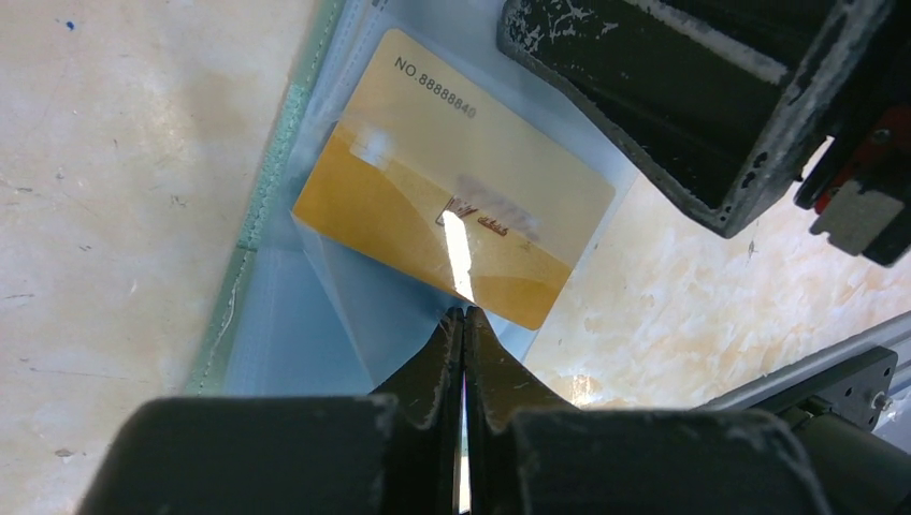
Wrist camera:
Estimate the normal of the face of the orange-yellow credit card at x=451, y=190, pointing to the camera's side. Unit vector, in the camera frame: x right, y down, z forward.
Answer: x=0.35, y=0.24, z=-0.90
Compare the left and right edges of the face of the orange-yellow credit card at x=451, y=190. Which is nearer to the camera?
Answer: Left.
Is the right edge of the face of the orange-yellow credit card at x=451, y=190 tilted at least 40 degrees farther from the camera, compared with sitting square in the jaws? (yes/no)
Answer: No.
